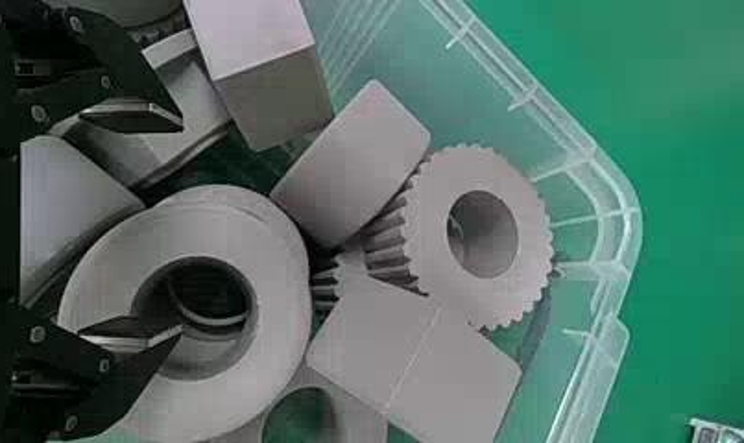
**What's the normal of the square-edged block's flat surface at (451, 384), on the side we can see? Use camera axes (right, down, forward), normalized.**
(0.42, -0.21, -0.88)

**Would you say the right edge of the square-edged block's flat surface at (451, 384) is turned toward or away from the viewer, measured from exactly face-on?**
away

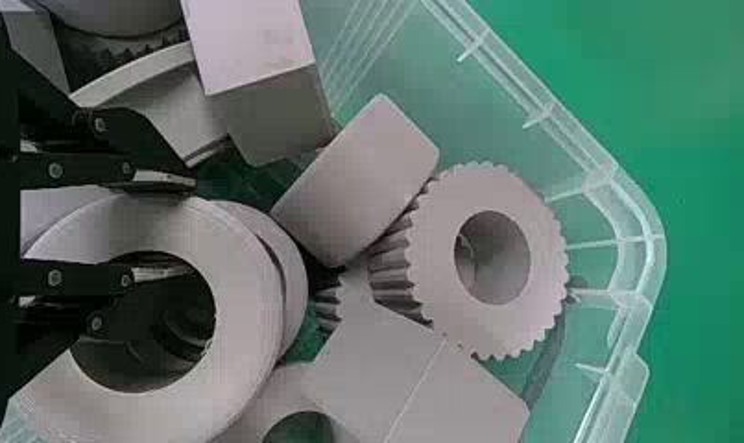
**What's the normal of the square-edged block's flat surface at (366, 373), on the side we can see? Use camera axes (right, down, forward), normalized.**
(-0.46, -0.67, -0.58)

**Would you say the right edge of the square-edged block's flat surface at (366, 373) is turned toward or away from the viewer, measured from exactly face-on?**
toward

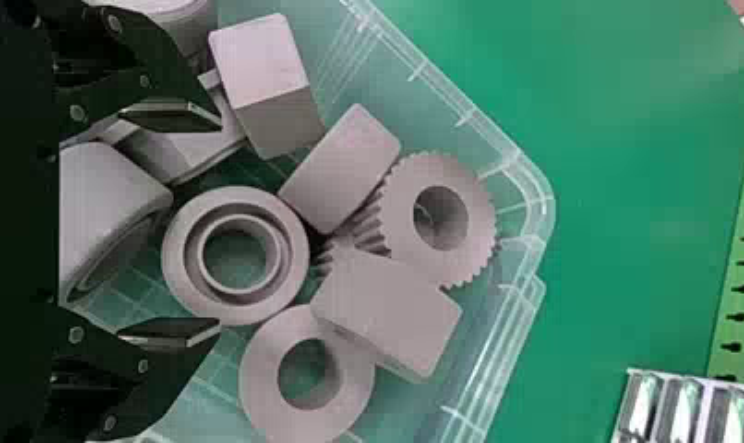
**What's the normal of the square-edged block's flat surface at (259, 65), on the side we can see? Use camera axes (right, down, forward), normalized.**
(0.06, -0.07, -1.00)

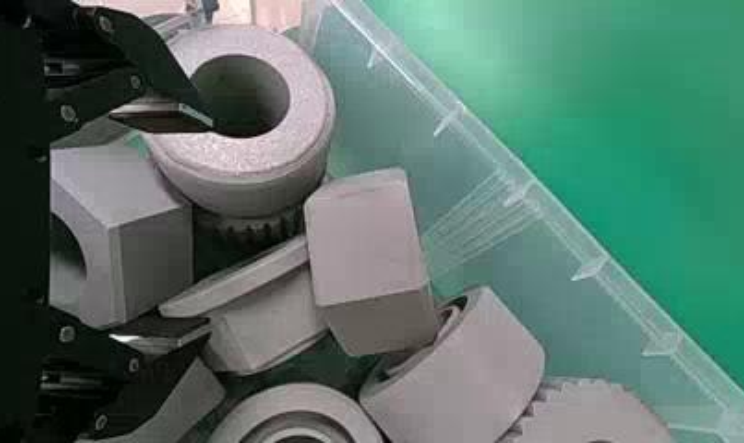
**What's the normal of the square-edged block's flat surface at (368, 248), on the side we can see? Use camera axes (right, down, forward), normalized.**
(-0.15, -0.28, -0.95)

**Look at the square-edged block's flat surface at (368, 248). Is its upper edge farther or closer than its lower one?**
farther

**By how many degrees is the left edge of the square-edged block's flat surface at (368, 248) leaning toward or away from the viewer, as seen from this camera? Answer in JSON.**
{"direction": "away", "degrees": 9}

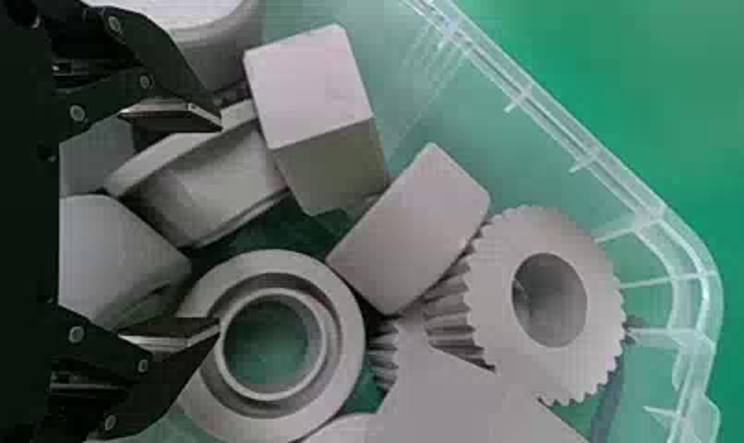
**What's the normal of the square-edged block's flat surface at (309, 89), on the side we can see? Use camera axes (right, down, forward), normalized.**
(-0.07, -0.18, -0.98)

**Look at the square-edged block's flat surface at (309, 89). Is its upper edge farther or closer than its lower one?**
farther

